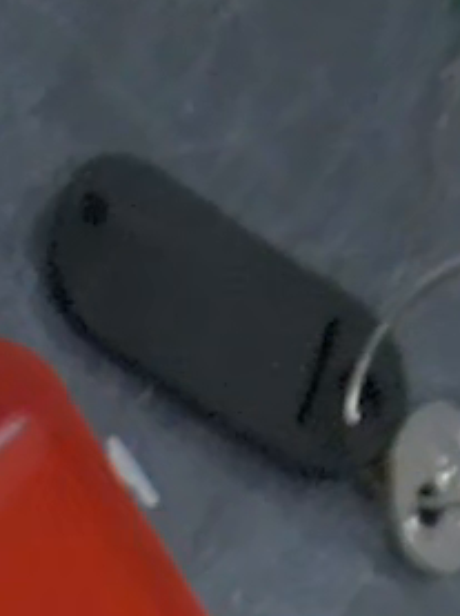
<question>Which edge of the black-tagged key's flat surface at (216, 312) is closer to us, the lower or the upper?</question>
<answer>the lower edge</answer>
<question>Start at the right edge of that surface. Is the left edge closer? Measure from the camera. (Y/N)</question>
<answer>Y</answer>
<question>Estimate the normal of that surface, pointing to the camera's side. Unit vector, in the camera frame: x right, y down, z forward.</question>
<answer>(0.58, -0.49, -0.66)</answer>
